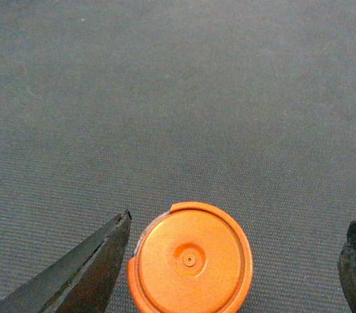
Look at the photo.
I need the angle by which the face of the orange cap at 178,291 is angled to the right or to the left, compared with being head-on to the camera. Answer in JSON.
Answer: {"direction": "left", "degrees": 4}
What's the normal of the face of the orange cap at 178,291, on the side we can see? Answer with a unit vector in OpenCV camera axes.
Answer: (-0.07, -0.56, -0.83)
